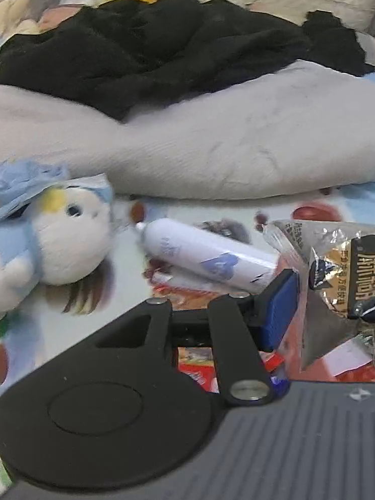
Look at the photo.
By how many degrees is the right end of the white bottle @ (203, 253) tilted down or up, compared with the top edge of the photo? down by 20°
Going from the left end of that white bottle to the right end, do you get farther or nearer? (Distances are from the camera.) nearer
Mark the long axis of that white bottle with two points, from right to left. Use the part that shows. (273, 278) and (135, 226)
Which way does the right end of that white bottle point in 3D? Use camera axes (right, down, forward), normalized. (0.91, 0.32, -0.24)
